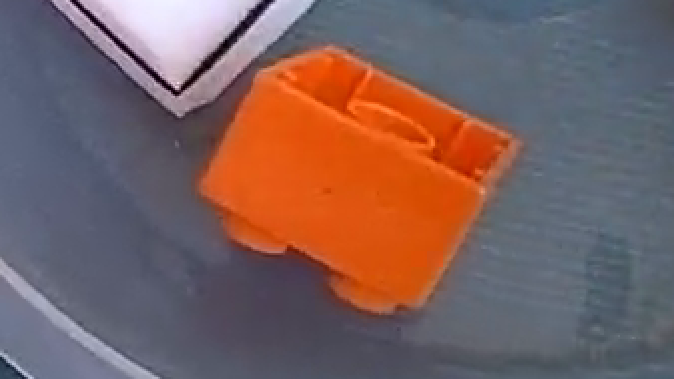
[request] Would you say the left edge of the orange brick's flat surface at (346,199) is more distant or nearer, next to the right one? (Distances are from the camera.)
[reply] More distant
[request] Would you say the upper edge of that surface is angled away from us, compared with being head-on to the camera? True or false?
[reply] False
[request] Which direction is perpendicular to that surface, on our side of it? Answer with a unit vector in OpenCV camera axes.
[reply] [-0.22, 0.24, -0.95]
